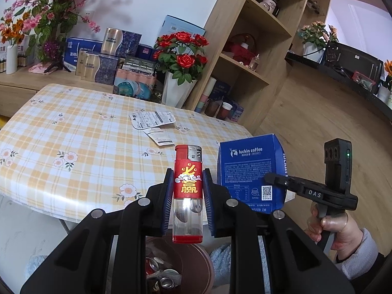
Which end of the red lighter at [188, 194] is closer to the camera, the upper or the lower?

Lower.

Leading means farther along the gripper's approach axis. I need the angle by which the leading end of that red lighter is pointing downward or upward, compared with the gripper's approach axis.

40 degrees up.

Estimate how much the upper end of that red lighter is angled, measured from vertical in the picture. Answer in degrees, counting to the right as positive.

1

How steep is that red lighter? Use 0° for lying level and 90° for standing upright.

23 degrees.

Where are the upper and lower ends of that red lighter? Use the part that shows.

[189, 144] and [186, 243]

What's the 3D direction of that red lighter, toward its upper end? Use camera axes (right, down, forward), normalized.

(-0.01, -0.87, 0.50)

